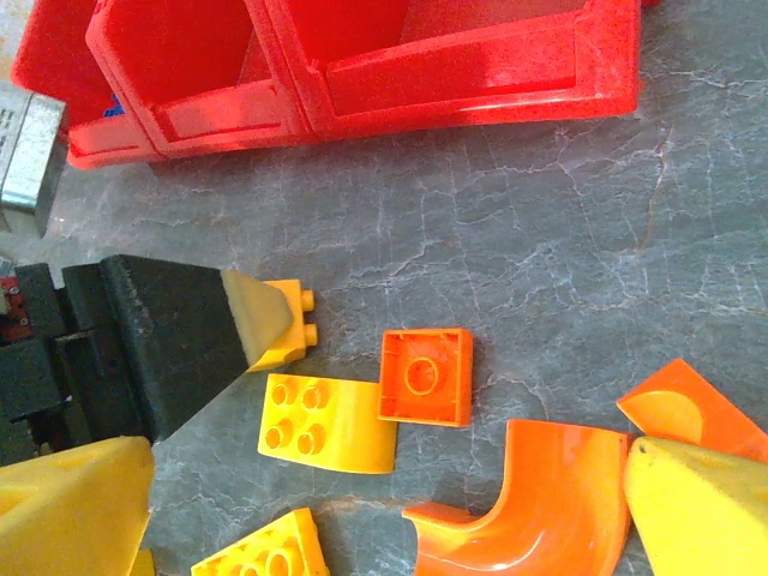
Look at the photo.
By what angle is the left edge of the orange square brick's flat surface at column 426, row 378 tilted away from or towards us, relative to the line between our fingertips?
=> 31° away from us
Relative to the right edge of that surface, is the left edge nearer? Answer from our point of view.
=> nope
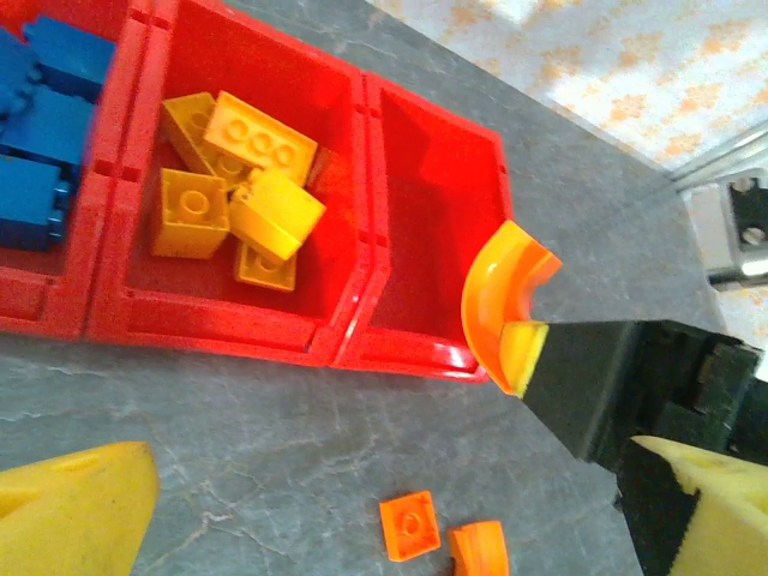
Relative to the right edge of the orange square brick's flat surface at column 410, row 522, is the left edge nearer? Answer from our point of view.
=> yep
